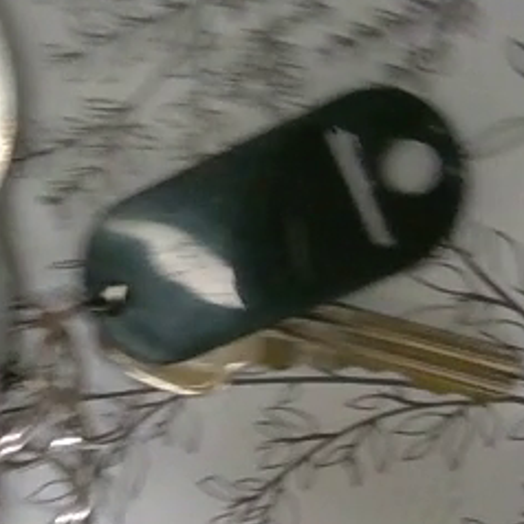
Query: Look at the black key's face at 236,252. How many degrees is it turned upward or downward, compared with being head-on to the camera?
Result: 9° down
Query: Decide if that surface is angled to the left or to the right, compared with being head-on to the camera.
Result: Left
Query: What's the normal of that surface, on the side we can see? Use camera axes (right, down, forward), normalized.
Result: (-0.20, 0.16, -0.97)
